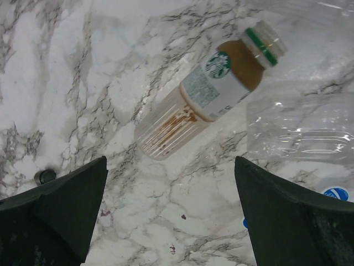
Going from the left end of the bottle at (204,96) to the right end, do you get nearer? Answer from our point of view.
yes
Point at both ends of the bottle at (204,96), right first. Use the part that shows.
(274,32) and (144,152)
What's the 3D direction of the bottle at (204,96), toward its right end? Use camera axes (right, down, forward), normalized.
(0.67, -0.59, -0.45)
